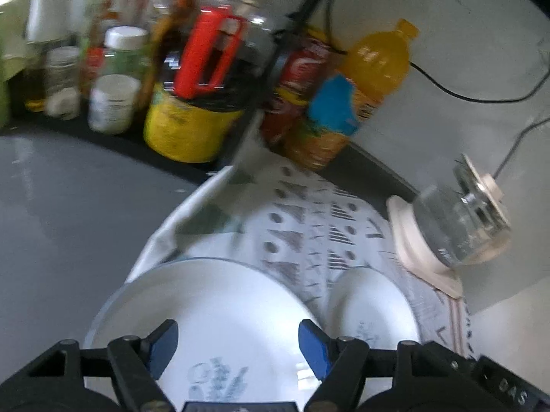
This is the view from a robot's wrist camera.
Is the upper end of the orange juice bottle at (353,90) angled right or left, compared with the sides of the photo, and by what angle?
40° right
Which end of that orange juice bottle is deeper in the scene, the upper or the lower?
lower
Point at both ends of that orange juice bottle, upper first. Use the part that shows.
(410,23) and (294,162)
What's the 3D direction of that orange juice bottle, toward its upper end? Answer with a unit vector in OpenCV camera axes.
[0.52, -0.61, -0.59]
